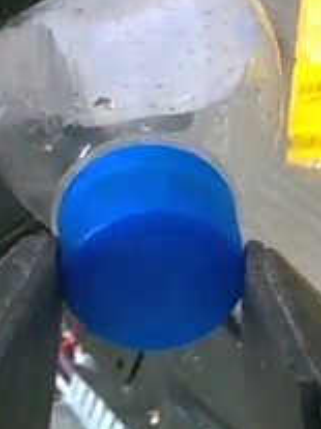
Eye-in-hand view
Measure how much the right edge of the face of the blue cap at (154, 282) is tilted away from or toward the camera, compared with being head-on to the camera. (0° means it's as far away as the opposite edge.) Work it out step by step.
Normal (right, down, forward): (0.01, 0.55, -0.84)
Result: 0°
